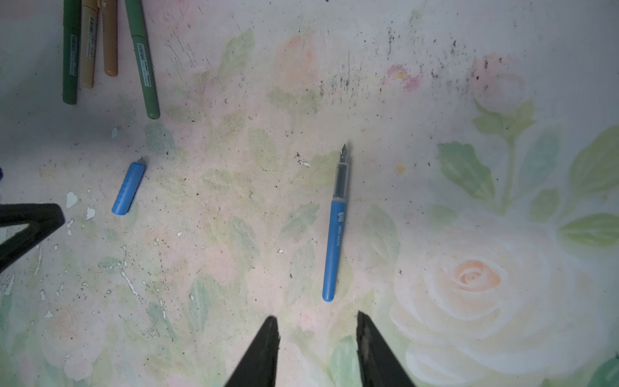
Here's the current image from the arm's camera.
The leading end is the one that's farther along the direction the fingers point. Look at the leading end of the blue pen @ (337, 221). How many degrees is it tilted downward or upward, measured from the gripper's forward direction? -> up by 66°
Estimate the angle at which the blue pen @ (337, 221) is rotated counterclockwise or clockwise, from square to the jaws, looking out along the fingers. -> CW by 8°
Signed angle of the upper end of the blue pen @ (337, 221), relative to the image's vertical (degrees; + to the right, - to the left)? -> 7
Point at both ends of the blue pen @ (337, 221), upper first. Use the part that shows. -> (346, 144) and (327, 302)
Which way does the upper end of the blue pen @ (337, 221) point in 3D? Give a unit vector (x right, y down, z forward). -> [0.12, -0.99, -0.01]
